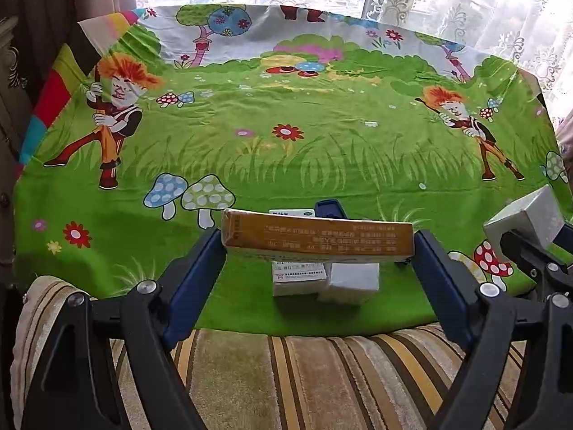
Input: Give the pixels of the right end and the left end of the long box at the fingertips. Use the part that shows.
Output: (414, 244) and (220, 229)
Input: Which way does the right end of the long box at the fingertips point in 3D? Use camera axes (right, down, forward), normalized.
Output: [0.99, 0.10, 0.02]
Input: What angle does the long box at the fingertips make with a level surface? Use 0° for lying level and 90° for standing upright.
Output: 1 degree
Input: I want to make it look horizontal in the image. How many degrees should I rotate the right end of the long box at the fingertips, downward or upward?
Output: Turn it upward by 5 degrees
